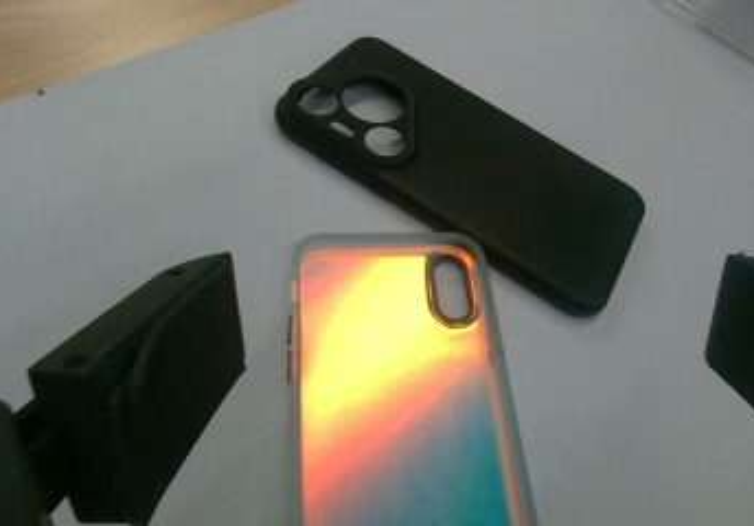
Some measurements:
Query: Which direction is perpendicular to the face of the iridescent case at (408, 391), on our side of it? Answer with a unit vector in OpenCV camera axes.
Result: [0.10, -0.46, -0.88]
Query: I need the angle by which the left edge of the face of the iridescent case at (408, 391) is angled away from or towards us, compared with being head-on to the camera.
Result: 9° towards us
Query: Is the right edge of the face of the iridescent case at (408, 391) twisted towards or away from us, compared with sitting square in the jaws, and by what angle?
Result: 11° away from us
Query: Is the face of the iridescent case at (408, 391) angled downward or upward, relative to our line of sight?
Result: upward
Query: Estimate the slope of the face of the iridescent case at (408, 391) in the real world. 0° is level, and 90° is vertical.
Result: 1°
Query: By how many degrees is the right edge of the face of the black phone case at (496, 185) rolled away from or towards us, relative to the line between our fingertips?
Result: 12° away from us
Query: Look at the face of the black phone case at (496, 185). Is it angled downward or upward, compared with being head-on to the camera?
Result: upward
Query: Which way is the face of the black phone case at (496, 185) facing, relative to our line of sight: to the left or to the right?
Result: to the right
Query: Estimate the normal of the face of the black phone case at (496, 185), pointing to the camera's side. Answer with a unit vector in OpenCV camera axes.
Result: [0.12, -0.47, -0.88]
